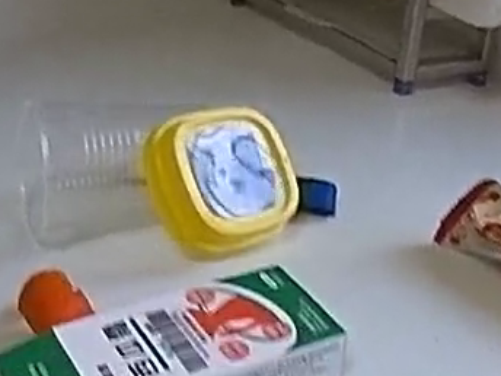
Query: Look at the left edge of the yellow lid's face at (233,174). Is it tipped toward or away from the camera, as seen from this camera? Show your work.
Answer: Normal (right, down, forward): [0.53, -0.33, -0.78]
Result: Toward the camera.
